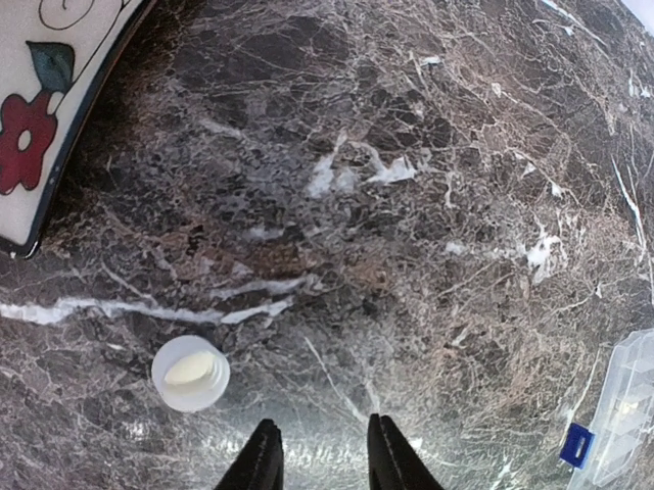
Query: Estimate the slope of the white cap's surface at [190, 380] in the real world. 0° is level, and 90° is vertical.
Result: 3 degrees
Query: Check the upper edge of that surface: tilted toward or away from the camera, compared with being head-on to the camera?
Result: toward the camera
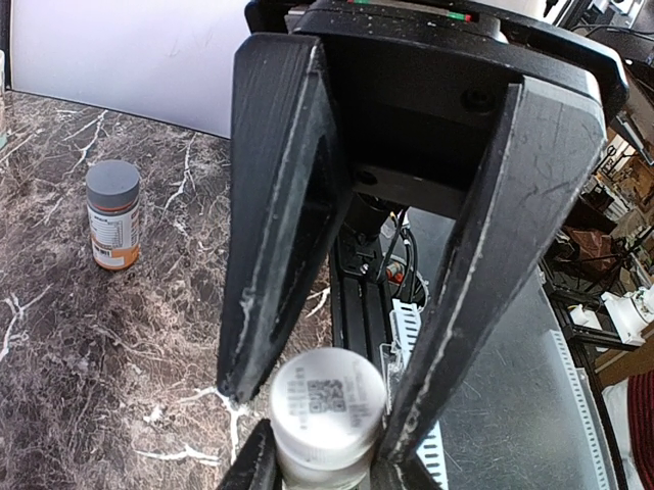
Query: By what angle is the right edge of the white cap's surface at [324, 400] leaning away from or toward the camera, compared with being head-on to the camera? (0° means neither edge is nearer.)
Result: away from the camera by 2 degrees
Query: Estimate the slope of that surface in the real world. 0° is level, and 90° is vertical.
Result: 22 degrees
